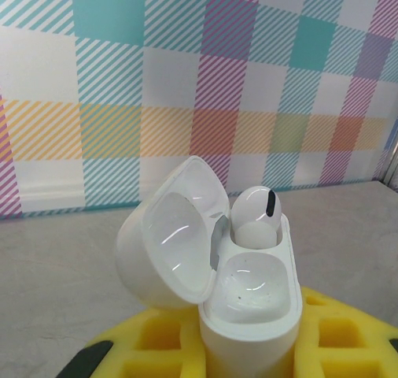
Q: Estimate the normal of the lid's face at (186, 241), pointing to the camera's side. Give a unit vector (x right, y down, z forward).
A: [0.77, -0.53, -0.36]
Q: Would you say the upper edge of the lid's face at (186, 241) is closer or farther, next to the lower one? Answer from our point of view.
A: farther
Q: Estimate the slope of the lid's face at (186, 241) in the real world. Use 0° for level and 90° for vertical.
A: 44°
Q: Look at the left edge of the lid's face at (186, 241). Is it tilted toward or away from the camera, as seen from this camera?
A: toward the camera
